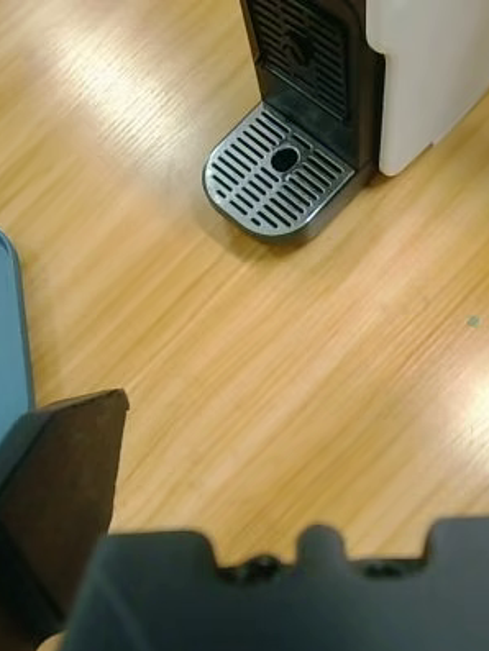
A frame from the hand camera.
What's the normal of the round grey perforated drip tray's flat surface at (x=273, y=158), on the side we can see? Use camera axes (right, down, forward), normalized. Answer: (-0.21, -0.36, -0.91)
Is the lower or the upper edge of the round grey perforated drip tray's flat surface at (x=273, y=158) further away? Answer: the upper edge
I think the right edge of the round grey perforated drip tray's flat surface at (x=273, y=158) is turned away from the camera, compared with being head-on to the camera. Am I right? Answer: no
